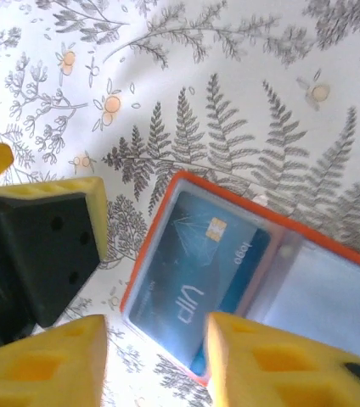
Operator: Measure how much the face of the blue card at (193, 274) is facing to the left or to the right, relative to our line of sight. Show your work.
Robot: Normal (right, down, forward): [-0.48, -0.04, -0.88]
Result: 27° left.
